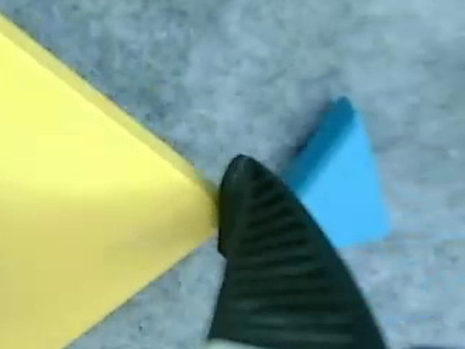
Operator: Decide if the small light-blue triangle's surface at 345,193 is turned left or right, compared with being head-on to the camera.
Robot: Right
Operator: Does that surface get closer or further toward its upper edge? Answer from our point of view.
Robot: Closer
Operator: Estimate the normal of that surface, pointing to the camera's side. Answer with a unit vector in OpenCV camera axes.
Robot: [0.21, 0.64, -0.74]
